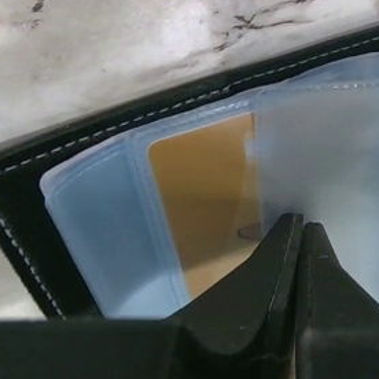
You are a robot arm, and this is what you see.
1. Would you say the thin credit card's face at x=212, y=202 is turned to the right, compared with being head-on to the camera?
Yes.
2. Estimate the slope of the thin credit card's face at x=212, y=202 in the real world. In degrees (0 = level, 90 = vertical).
4°.
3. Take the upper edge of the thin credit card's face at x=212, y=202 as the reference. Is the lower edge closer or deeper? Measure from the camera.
Deeper.
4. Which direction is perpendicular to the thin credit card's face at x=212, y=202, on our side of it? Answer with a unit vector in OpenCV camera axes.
[0.24, 0.55, -0.80]
